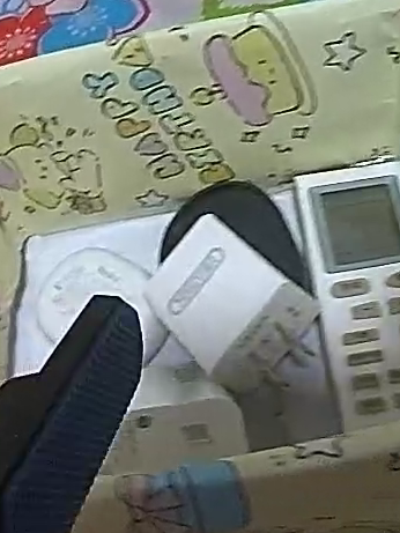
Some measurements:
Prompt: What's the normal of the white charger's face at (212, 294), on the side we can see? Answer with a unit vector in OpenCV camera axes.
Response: (-0.54, -0.37, -0.75)

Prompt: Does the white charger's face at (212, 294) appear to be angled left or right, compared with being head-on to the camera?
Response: Left.

